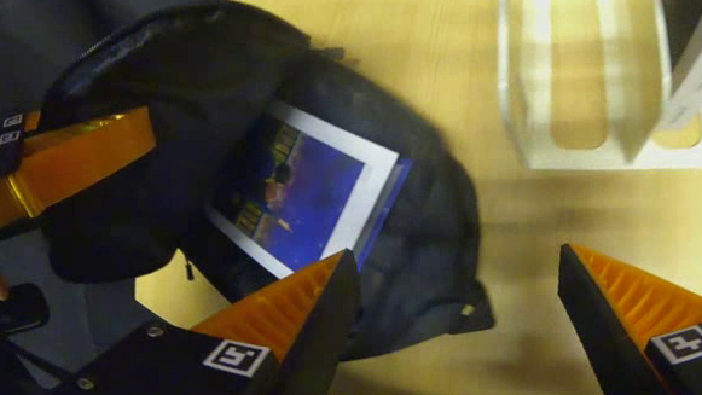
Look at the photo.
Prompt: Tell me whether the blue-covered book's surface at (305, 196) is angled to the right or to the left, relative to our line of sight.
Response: left

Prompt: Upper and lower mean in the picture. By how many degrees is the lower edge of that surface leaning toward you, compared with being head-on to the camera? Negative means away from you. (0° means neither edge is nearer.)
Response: 4

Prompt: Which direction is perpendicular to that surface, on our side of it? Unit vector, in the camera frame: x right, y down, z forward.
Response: [-0.53, -0.04, -0.85]

